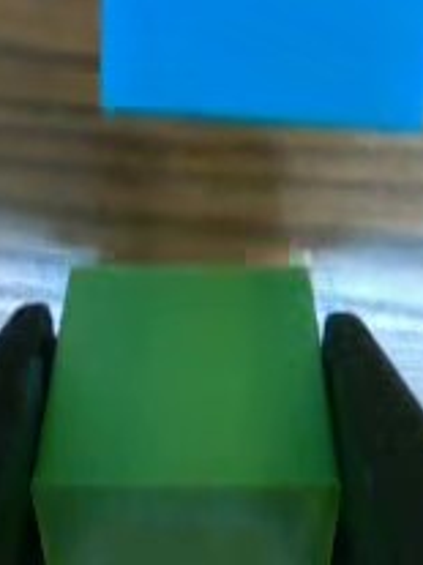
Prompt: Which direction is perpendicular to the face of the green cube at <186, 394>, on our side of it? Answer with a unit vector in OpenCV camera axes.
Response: [0.01, -0.65, -0.76]

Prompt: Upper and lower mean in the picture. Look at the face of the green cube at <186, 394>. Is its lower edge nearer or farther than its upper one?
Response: Nearer.

